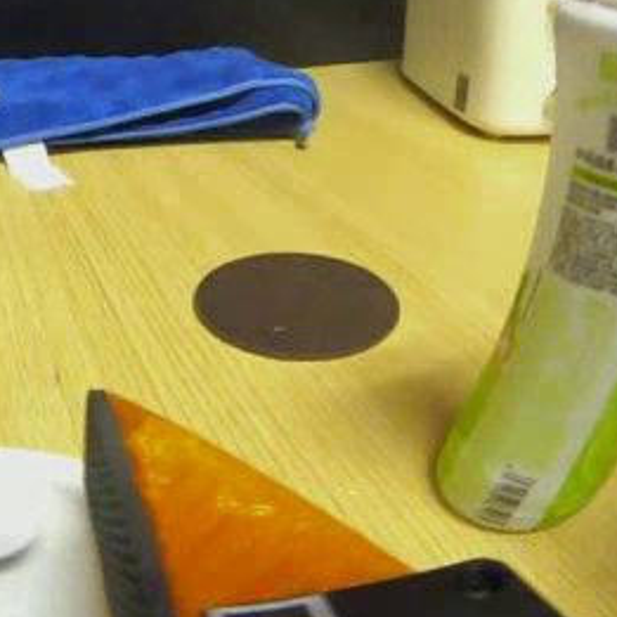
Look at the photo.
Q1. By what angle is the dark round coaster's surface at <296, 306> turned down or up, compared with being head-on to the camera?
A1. 55° up

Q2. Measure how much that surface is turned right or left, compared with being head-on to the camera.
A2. 9° right

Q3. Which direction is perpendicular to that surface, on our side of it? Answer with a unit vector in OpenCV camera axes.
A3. (0.10, -0.81, -0.58)

